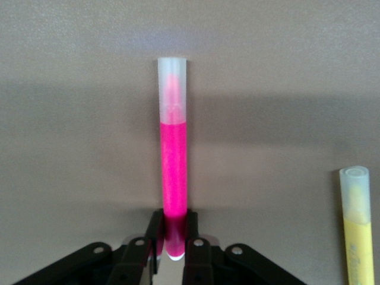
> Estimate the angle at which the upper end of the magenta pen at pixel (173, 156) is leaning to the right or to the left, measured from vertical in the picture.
2 deg to the left.
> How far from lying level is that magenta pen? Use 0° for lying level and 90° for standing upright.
3 deg.
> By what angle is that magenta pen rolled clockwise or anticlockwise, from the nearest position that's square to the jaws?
0 deg.
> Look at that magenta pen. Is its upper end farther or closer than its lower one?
Closer.
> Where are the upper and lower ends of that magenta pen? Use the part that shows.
(170, 57) and (176, 259)
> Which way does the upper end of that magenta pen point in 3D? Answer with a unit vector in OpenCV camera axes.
(-0.01, -0.97, -0.25)
